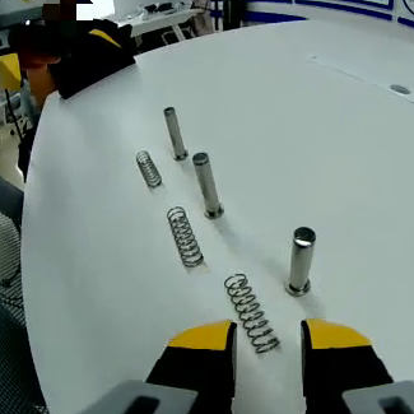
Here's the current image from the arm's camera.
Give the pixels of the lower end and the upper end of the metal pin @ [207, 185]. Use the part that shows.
[216, 217] and [199, 152]

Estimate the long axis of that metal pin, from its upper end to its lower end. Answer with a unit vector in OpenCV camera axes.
(0.20, 0.66, 0.72)

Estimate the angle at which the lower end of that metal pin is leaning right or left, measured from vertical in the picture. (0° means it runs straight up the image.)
15 deg right

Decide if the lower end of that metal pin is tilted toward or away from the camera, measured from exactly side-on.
away

